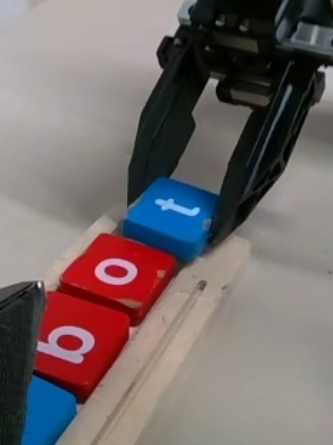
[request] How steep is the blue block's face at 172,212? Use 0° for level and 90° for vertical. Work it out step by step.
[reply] Normal (right, down, forward): (0.04, -0.76, -0.65)
Up: (0.06, -0.83, -0.56)
Result: 7 degrees
